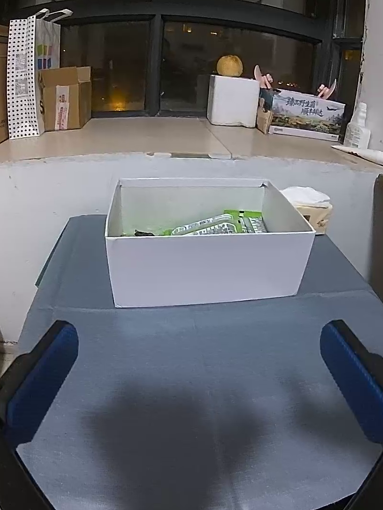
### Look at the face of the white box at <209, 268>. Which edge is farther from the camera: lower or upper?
the lower edge

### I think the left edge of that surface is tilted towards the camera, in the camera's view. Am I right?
yep

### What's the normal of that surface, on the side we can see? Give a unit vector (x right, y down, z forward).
[0.13, 0.59, -0.80]

